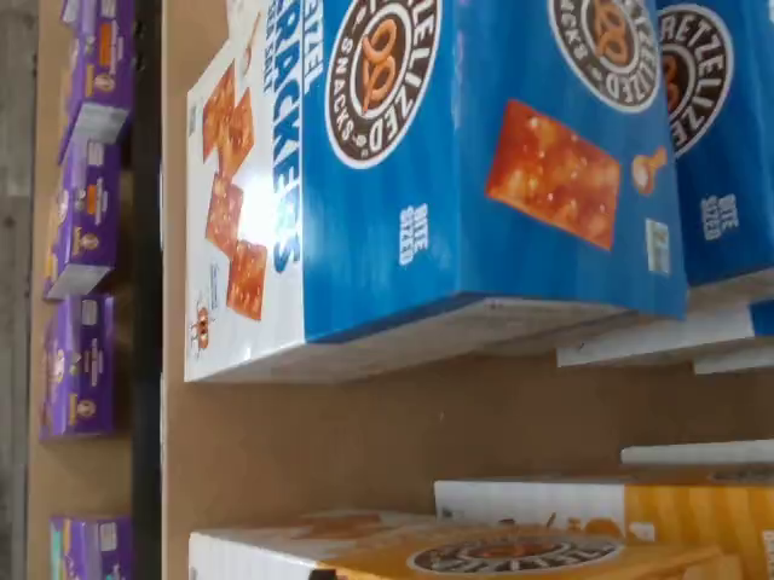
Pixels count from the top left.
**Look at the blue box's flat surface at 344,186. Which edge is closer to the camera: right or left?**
the right edge

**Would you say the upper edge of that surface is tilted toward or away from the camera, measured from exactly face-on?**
away from the camera

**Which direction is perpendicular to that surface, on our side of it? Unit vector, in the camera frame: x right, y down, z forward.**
[-0.85, -0.11, -0.52]

